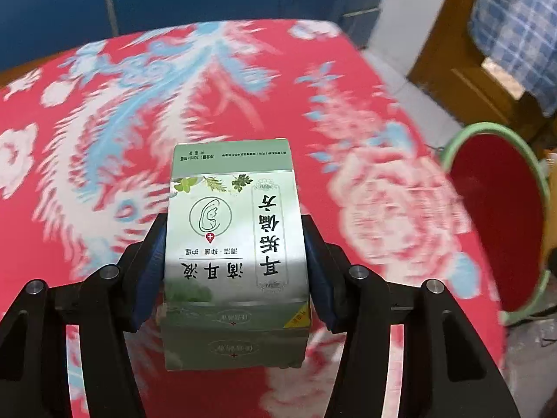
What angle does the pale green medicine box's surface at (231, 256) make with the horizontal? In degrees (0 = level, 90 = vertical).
6°
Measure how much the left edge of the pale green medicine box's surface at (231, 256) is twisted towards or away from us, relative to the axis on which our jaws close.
Away from us by 4°
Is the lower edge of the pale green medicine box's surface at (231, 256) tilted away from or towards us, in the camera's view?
Towards us
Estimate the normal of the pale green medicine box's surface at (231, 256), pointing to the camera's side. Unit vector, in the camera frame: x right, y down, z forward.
[0.08, -0.38, -0.92]
